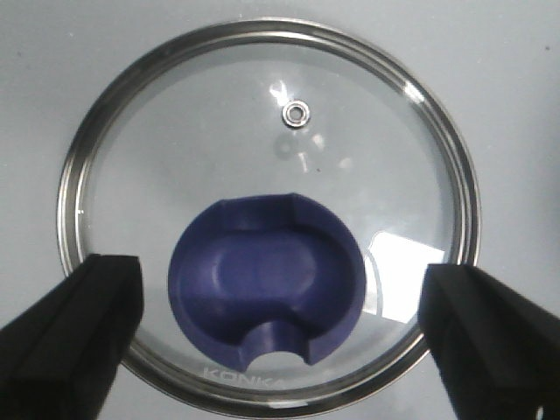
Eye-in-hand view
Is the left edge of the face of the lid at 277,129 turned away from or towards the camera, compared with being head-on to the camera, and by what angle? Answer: 1 degree towards the camera
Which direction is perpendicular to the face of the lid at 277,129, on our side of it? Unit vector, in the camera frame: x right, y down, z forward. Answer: x=0.02, y=0.25, z=-0.97
